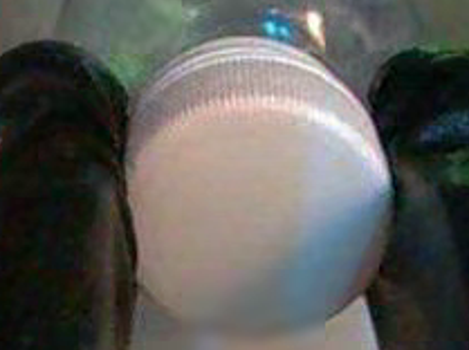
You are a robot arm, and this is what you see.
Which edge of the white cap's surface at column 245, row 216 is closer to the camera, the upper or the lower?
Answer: upper
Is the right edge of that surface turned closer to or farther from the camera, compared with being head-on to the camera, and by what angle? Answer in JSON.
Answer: {"direction": "closer", "degrees": 1}
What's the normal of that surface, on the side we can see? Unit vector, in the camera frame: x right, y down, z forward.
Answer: (-0.03, 0.32, -0.95)
